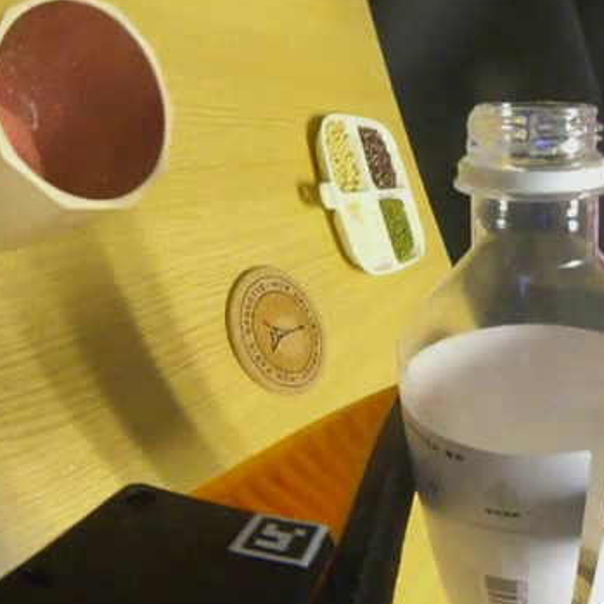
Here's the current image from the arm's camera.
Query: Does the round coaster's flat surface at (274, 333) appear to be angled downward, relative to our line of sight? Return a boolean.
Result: False
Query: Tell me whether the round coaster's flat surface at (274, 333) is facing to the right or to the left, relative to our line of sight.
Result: To the right.
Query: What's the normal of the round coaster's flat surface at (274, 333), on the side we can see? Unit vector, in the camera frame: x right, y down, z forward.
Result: [0.75, -0.26, -0.61]
